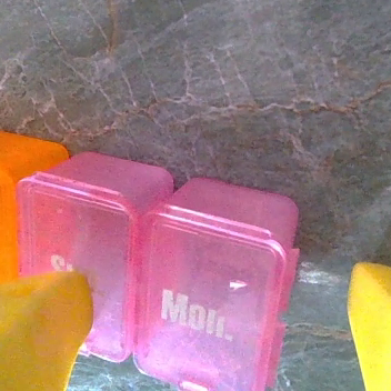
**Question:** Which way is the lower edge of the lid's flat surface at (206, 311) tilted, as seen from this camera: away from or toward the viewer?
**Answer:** Away

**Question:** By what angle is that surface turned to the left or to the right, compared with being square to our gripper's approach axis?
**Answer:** 18 degrees left

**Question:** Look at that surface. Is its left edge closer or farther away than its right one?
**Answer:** Farther away

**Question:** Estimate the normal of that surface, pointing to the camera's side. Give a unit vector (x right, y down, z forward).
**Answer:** (-0.35, 0.41, -0.84)

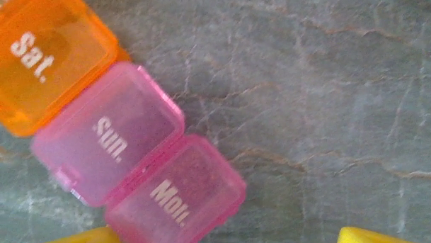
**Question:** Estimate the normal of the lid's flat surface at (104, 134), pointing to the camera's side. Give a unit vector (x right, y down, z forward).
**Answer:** (0.06, 0.05, -1.00)

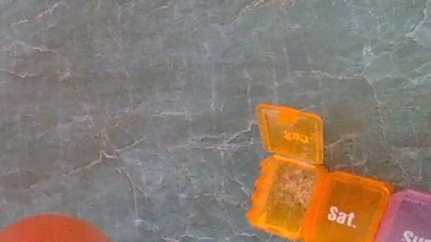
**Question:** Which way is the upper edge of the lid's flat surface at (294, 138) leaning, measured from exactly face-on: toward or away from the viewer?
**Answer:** Toward

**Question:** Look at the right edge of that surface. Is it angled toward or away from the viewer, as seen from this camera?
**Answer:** Toward

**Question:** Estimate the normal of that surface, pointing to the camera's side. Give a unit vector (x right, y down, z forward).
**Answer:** (-0.40, 0.79, -0.47)

